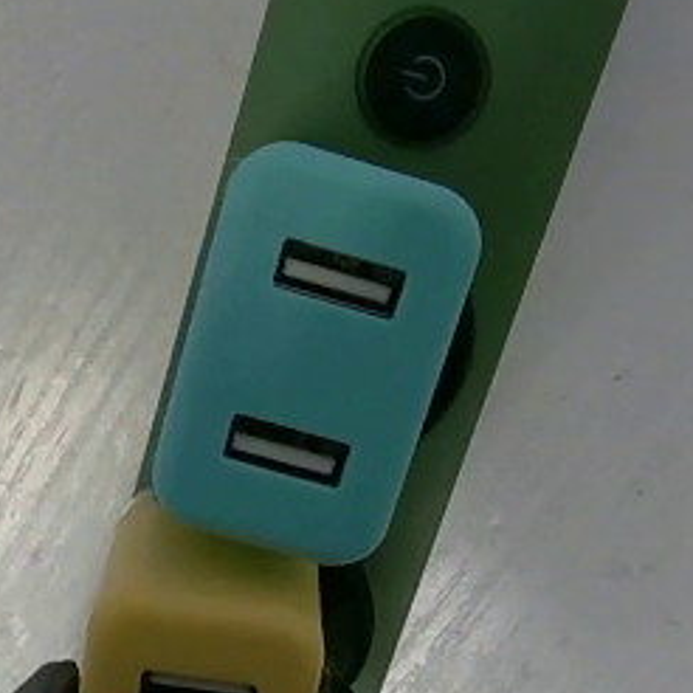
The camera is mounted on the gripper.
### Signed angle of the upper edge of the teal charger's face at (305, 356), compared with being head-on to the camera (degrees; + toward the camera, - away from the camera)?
8

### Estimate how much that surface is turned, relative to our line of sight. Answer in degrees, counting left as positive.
0

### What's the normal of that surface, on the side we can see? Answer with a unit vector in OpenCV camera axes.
x=0.03, y=0.13, z=-0.99

